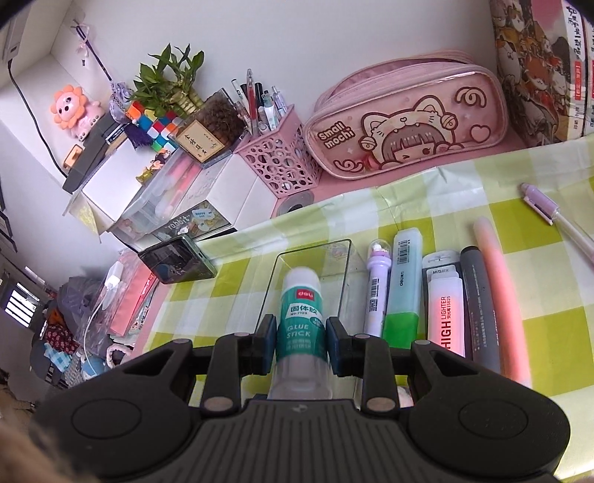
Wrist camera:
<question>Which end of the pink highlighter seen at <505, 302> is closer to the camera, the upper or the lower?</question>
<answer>Lower</answer>
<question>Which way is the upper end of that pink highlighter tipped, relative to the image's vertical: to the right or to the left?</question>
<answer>Left</answer>
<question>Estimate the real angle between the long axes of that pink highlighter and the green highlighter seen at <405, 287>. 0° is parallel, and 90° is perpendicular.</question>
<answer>8°</answer>
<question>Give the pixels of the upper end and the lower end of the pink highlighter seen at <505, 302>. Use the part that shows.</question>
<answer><480, 217> and <517, 390></answer>
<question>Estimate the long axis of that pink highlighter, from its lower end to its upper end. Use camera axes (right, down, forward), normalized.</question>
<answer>[0.17, -0.75, 0.64]</answer>
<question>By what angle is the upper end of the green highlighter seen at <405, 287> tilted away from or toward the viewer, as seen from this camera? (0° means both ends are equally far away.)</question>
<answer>Away by 30°</answer>
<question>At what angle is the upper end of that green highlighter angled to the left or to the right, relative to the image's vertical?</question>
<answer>Right by 5°</answer>
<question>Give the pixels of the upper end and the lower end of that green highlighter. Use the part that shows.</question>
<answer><408, 227> and <398, 347></answer>
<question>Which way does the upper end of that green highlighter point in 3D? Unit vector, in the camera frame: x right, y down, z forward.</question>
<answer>[0.27, -0.79, 0.55]</answer>
